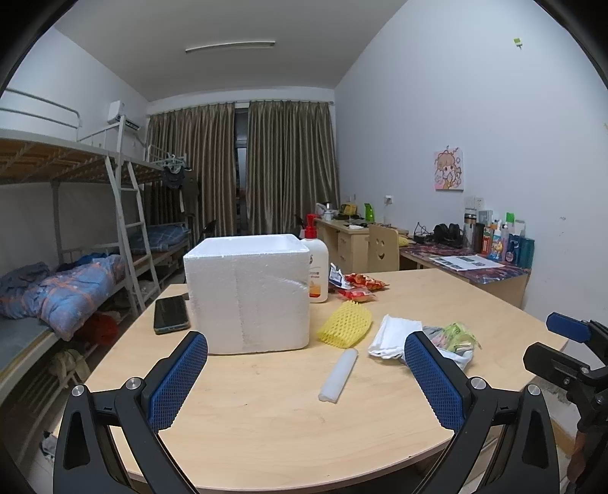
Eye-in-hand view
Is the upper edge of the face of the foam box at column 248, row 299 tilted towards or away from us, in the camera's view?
Towards us.
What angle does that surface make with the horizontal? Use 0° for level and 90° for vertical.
90 degrees.
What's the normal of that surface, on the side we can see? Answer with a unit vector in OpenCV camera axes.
(0.21, 0.19, -0.96)
